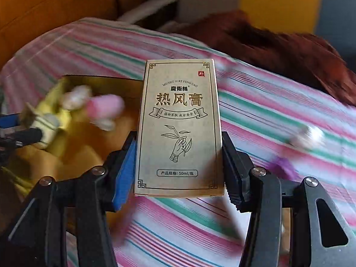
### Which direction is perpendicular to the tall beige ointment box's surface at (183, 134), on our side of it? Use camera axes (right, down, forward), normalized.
x=-0.06, y=-0.28, z=-0.96

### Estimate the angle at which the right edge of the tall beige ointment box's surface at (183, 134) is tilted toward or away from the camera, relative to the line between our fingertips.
4° toward

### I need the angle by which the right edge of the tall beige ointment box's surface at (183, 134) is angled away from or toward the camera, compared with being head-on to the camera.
2° toward

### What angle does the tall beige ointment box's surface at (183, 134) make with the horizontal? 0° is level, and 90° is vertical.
16°

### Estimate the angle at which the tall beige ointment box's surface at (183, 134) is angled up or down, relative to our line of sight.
16° up

